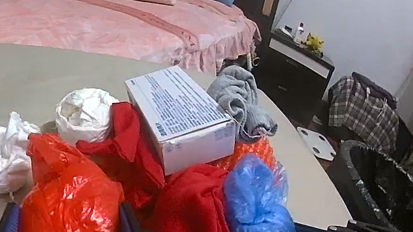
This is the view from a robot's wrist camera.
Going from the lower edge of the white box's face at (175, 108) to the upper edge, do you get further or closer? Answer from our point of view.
further
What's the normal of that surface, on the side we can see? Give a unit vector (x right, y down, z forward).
x=-0.03, y=-0.83, z=-0.55
